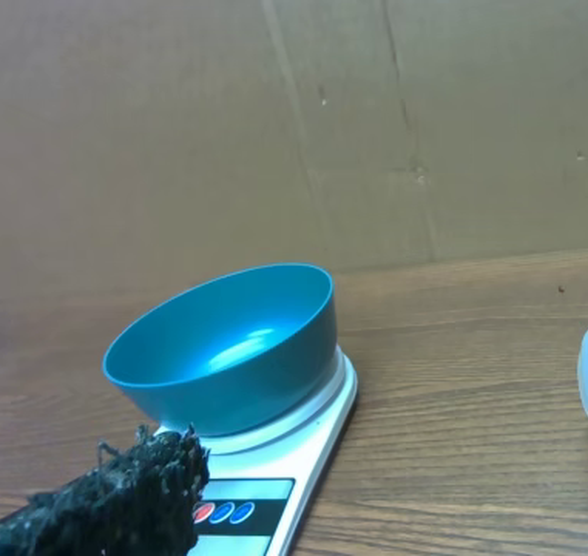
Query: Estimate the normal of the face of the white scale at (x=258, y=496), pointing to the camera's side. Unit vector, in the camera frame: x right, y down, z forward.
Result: (-0.33, -0.83, -0.45)
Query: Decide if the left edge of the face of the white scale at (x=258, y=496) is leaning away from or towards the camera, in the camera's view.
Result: away from the camera
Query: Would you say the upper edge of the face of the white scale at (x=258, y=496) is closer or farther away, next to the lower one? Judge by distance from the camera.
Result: farther away
